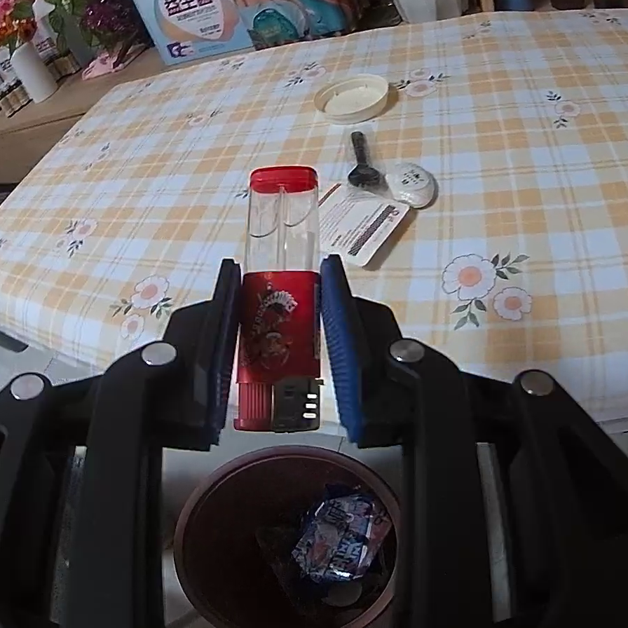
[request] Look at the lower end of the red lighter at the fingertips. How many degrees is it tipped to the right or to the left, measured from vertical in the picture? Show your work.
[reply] Ends: lower column 274, row 431; upper column 285, row 165
Result: 2 degrees left.
